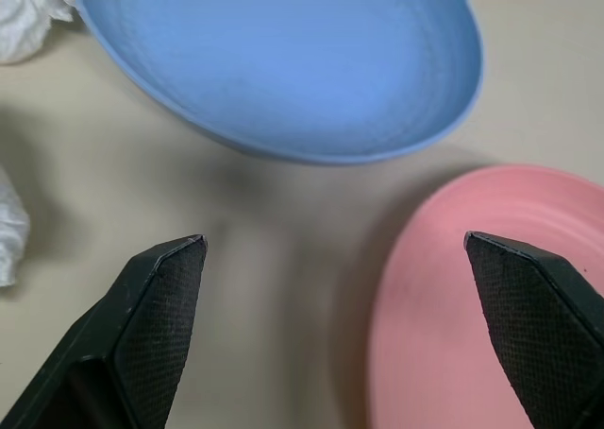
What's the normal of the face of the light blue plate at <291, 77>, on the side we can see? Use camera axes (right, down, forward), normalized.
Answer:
x=0.32, y=-0.41, z=-0.85
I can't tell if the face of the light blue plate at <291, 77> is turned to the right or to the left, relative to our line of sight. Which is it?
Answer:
right
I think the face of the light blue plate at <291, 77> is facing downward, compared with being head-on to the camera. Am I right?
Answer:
no
